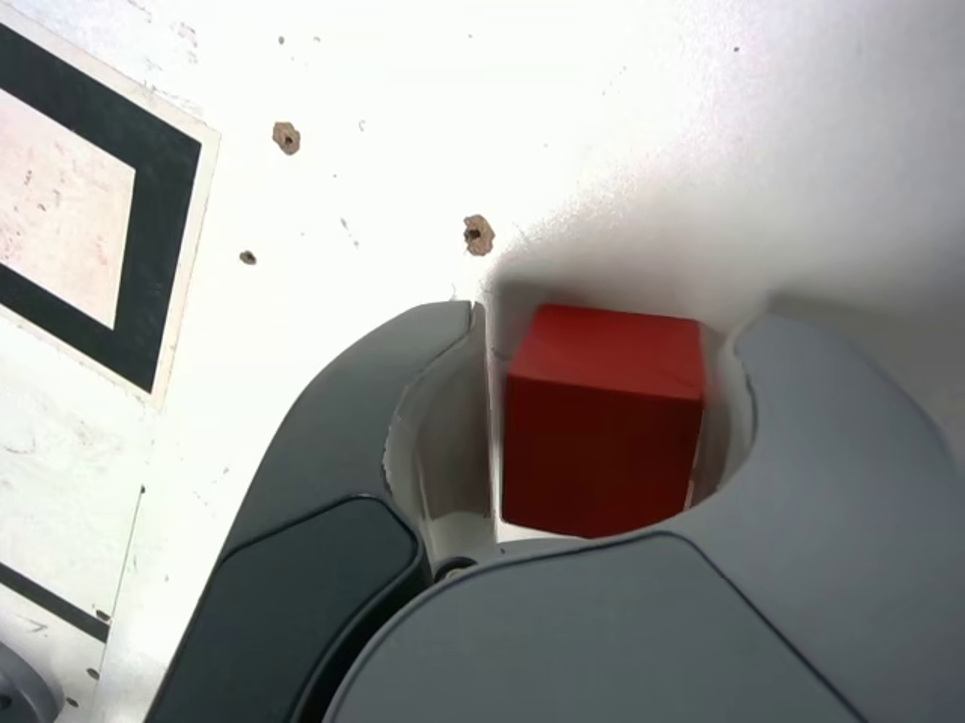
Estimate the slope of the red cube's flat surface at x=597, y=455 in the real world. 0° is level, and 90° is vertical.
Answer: 6 degrees
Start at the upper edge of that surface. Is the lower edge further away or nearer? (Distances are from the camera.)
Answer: further away
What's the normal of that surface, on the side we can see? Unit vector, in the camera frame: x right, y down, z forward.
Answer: (-0.29, 0.36, -0.89)
